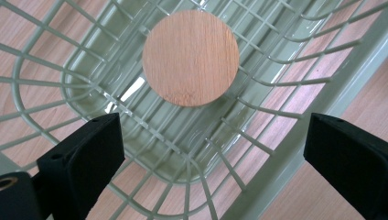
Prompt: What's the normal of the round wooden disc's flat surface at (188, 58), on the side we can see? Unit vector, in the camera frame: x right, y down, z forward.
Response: x=-0.06, y=-0.03, z=-1.00

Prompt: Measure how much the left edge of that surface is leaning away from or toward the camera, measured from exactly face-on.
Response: away from the camera by 5°

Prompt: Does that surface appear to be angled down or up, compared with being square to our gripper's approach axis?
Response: up

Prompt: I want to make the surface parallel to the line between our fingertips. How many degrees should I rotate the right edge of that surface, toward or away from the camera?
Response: turn it away from the camera by 3°

